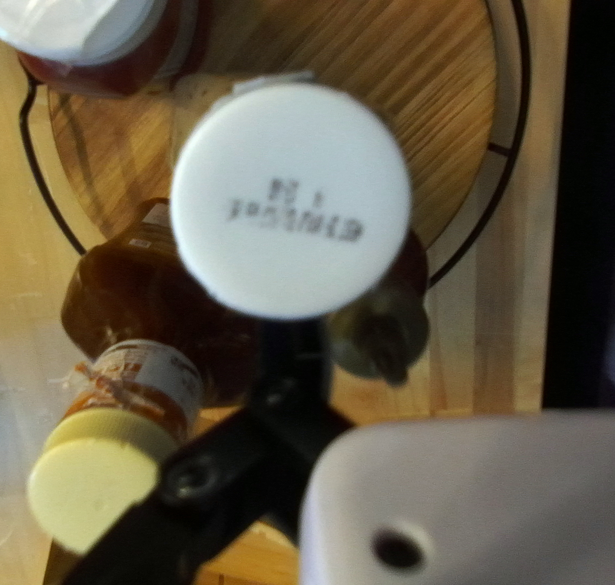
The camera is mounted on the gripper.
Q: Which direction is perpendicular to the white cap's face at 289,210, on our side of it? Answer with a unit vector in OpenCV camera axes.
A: x=0.07, y=0.35, z=-0.94
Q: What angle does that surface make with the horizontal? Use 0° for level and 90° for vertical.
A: 1 degree
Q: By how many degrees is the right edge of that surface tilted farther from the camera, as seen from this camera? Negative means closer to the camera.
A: 2
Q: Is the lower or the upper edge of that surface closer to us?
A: upper
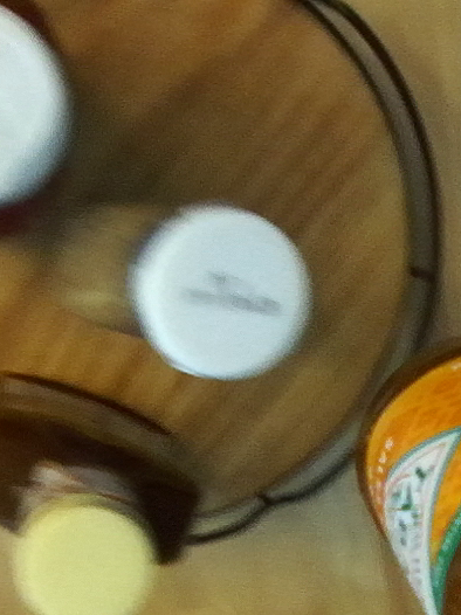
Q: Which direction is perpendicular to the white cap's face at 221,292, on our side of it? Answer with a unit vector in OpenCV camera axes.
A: x=0.15, y=0.05, z=-0.99
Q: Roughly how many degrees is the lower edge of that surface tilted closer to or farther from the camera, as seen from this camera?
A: 2 degrees farther
